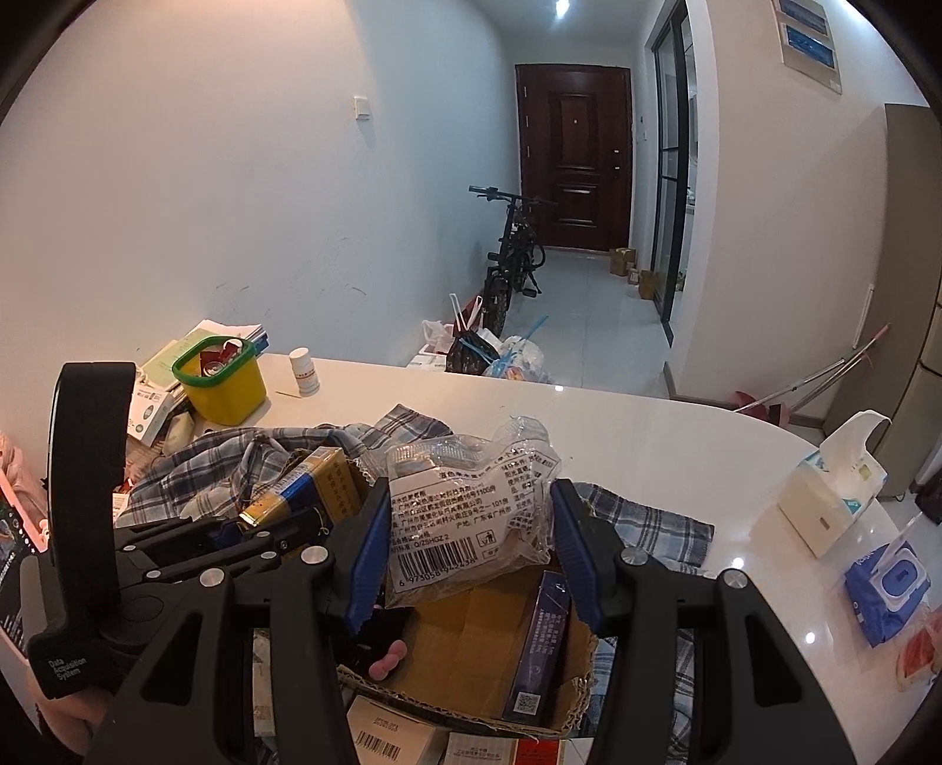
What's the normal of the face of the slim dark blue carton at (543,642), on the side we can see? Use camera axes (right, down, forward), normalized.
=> (0.02, -0.80, -0.60)
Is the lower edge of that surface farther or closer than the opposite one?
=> closer
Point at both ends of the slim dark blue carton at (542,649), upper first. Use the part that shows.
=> (561,572) and (518,723)
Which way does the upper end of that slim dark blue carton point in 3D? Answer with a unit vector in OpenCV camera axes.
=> (0.32, -0.56, 0.76)
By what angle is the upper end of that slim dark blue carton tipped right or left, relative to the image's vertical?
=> right by 16°
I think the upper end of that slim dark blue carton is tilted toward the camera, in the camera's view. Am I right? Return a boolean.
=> false
